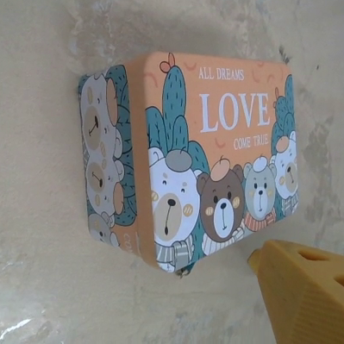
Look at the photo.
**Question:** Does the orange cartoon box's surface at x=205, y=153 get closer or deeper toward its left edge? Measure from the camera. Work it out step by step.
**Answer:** Normal (right, down, forward): (0.73, 0.07, -0.68)
Result: closer

